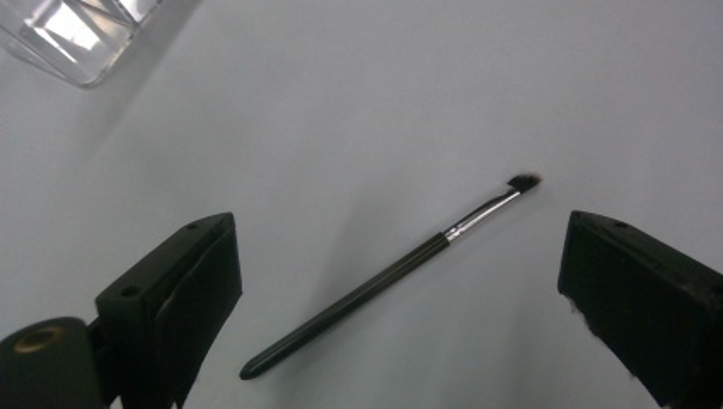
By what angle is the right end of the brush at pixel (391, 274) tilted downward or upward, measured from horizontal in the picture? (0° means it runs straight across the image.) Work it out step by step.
Ends: right (537, 175); left (241, 377)
Result: 34° up.
